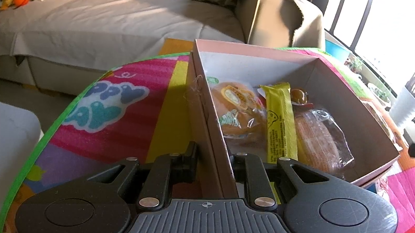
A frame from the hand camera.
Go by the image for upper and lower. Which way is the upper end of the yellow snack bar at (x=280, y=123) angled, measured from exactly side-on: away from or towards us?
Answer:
away from us
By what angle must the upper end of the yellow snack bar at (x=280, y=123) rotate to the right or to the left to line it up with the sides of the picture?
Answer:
turn it to the right by 4 deg
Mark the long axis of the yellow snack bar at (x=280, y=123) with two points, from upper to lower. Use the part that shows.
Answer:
(x=276, y=83) and (x=282, y=163)
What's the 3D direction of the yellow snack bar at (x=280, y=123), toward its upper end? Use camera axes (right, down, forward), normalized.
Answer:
(0.12, -0.86, 0.49)
